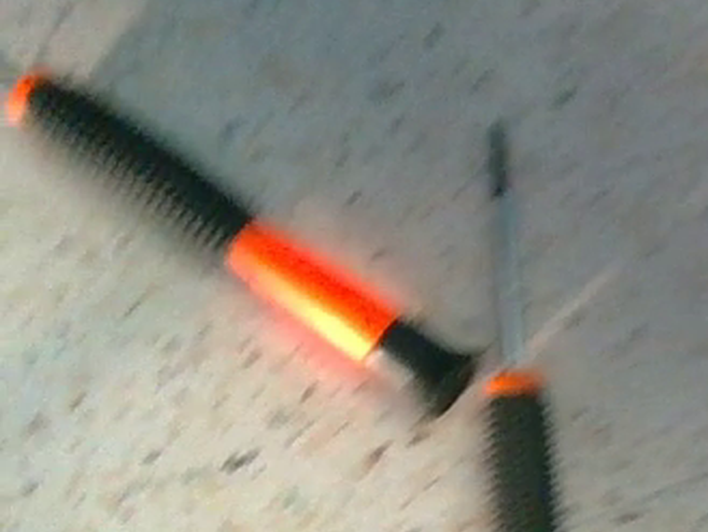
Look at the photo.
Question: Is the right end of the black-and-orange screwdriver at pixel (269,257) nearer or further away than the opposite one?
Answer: Nearer

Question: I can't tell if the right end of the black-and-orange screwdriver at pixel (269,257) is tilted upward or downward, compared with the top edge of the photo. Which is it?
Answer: Down

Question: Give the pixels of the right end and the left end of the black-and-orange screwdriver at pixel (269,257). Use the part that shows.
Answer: (462,393) and (17,80)

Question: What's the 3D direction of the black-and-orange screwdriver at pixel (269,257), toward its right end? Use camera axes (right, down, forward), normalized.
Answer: (0.76, 0.55, -0.33)

